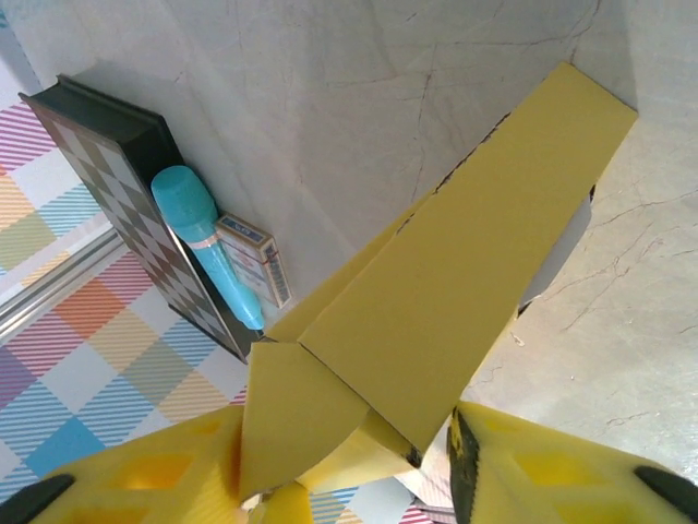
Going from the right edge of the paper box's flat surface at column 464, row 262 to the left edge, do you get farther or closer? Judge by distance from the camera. Closer
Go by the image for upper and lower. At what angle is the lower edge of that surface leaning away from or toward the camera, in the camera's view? 29 degrees toward
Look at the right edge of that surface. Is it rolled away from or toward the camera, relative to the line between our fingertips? Away
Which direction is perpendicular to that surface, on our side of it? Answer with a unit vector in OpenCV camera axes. [0.22, -0.44, -0.87]
